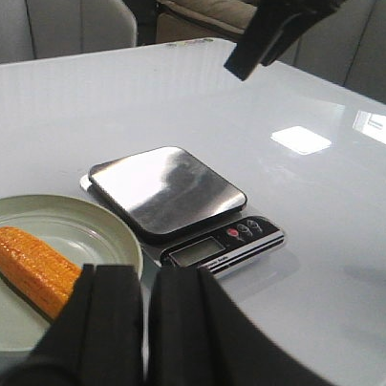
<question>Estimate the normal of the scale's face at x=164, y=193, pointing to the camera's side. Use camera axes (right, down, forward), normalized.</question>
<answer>x=0.14, y=-0.82, z=-0.55</answer>
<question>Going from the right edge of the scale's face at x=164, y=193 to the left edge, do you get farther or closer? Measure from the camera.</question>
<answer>closer</answer>
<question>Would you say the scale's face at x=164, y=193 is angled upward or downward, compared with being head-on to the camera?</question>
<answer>upward</answer>
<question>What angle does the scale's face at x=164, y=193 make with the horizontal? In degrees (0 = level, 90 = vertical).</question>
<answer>1°</answer>
